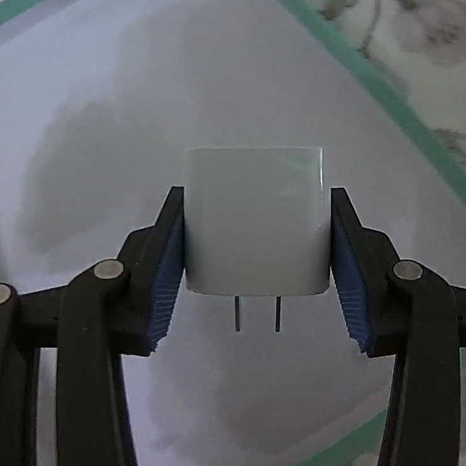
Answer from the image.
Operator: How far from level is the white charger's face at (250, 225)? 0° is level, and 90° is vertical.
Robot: 20°
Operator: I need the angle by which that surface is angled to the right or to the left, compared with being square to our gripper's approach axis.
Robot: left by 5°
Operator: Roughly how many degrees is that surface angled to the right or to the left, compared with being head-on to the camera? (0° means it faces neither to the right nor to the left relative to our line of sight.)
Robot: left by 5°
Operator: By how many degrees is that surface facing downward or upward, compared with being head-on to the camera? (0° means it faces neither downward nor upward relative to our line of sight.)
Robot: down by 7°
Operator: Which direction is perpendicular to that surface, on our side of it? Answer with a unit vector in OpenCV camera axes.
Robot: (-0.12, 0.14, -0.98)
